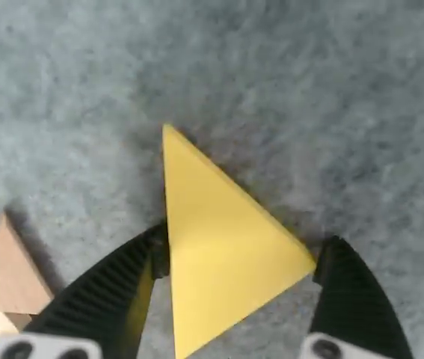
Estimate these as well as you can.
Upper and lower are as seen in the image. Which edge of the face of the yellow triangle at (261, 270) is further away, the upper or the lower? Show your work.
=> Normal (right, down, forward): [0.12, 0.48, -0.87]
Result: Lower.
